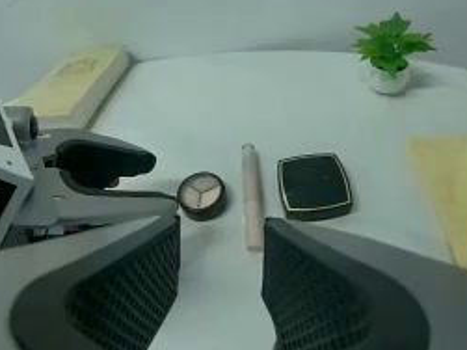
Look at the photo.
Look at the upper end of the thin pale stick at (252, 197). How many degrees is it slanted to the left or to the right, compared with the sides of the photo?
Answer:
3 degrees left
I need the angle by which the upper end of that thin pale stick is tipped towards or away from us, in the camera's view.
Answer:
34 degrees away
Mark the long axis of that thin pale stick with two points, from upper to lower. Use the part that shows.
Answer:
(249, 144) and (255, 252)
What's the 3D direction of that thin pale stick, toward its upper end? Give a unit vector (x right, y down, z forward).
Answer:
[0.00, -0.80, 0.60]
